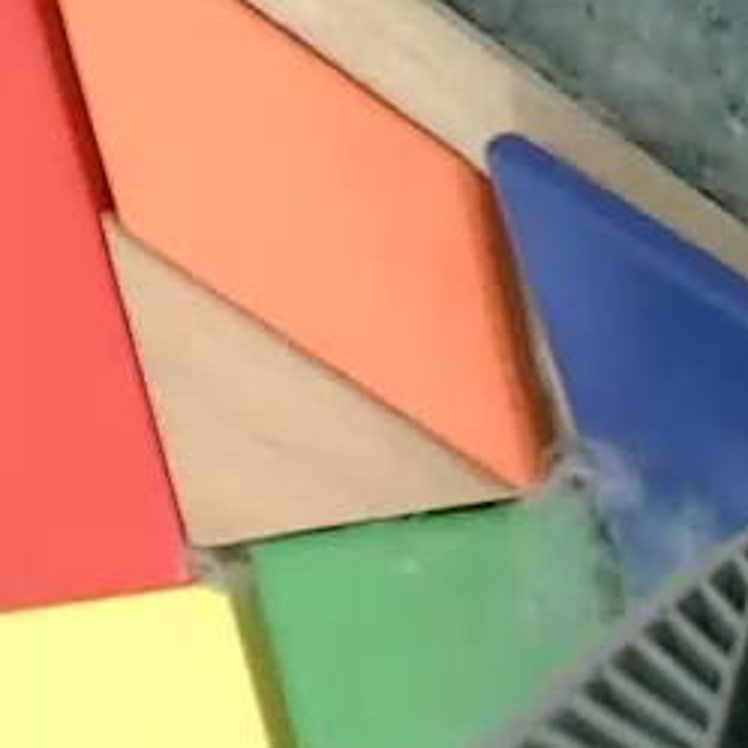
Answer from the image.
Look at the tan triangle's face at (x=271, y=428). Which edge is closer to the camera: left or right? right
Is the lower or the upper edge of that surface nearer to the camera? upper
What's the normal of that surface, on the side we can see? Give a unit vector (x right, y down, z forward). [-0.41, 0.24, -0.88]
